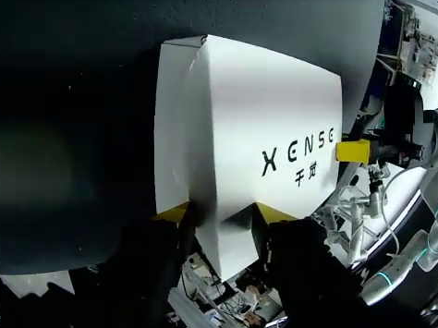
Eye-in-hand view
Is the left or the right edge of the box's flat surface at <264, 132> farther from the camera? Right
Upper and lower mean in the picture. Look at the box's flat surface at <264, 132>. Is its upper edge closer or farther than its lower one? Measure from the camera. Closer
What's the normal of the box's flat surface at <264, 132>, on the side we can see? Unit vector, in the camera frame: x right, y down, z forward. x=0.63, y=0.24, z=-0.74
